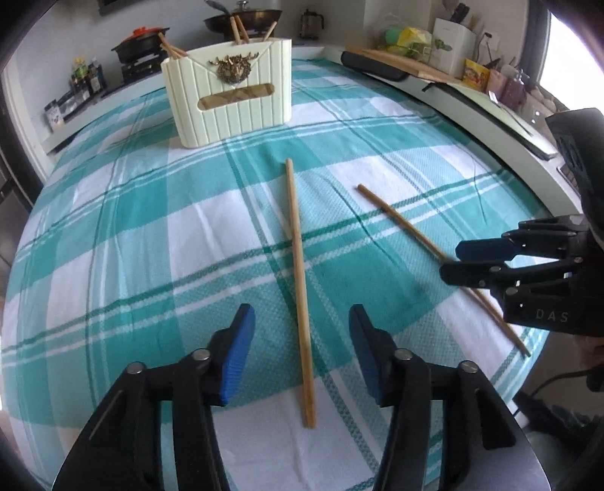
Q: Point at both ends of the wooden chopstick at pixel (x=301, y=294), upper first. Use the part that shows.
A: (x=289, y=158) and (x=312, y=428)
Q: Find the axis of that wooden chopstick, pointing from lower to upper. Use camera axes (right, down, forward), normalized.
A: [-0.08, -0.81, 0.57]
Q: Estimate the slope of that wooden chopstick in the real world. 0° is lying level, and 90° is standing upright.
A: 1 deg
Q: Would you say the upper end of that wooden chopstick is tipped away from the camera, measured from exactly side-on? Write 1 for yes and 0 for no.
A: 1
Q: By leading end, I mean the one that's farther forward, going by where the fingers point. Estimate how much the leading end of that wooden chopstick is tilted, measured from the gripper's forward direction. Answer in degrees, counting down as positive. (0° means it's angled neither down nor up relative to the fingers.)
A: -40
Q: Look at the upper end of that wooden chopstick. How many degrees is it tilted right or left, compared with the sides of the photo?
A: 5 deg left
